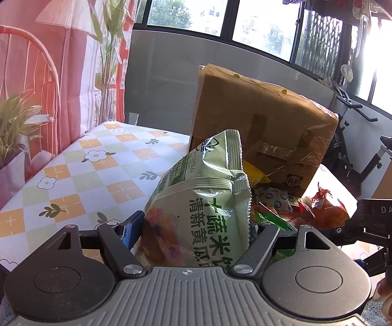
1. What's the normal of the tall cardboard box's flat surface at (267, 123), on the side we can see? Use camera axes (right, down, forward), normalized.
(-0.05, 0.50, -0.86)
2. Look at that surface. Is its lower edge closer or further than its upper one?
Further
